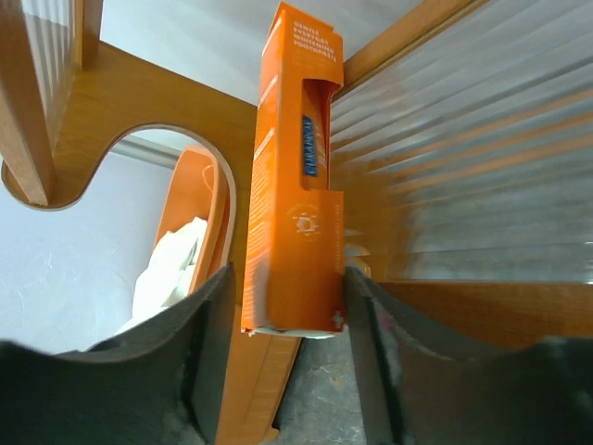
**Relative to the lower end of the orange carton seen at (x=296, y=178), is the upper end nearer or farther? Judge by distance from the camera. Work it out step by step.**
Ends: upper (x=301, y=3); lower (x=291, y=336)
Axis, lower to upper (right, down, forward): x=0.03, y=-0.95, z=0.32
Result: Farther.

